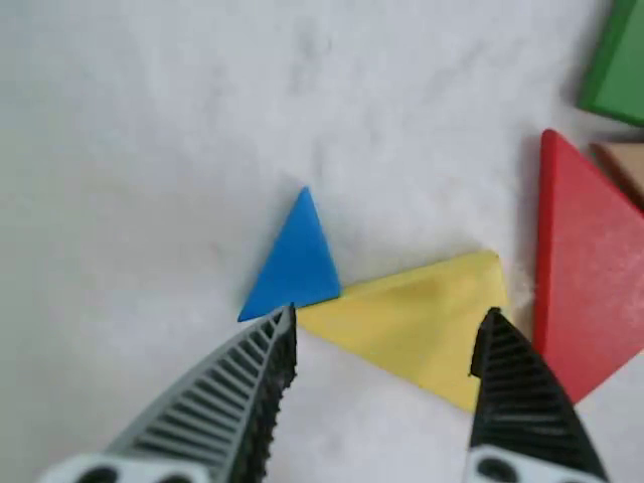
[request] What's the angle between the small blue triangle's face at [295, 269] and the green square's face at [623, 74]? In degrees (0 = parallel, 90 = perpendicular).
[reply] 3°
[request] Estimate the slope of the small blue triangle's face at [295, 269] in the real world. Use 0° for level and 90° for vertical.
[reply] 2°
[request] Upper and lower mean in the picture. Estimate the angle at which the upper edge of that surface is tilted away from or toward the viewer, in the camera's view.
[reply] 18° toward
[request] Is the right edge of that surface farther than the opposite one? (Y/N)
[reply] N
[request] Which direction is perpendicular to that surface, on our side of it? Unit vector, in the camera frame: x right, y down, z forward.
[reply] [-0.08, 0.25, -0.96]
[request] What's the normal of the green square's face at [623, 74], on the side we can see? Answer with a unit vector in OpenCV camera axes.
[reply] [-0.03, 0.23, -0.97]
